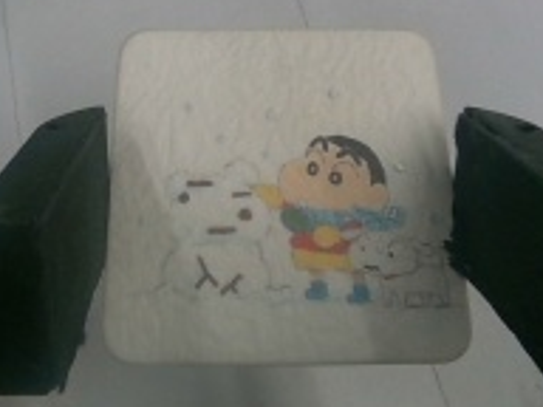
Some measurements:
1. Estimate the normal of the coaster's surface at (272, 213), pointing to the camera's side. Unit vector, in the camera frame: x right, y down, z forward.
x=0.05, y=-0.23, z=-0.97
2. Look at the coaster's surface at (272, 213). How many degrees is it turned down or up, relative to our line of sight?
Up by 12°.
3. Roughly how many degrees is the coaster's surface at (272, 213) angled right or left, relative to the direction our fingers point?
Left by 2°.
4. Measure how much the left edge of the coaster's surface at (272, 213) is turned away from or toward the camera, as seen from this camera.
Toward the camera by 3°.
